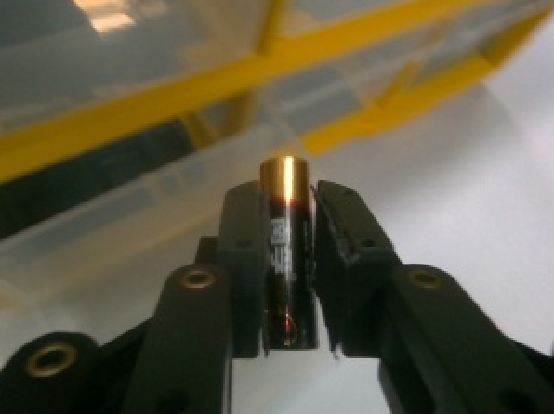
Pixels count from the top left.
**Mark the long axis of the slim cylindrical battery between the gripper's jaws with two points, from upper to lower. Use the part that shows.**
[283, 156] and [293, 348]

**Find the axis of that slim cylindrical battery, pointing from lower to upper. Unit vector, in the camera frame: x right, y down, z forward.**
(-0.04, -0.91, 0.42)

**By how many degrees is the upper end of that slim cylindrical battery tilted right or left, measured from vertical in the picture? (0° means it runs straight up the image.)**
3° left.

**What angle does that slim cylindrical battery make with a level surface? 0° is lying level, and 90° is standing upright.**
1°.

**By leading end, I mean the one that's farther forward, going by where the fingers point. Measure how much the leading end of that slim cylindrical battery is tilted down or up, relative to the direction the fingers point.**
45° up.

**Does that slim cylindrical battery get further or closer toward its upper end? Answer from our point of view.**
Further.

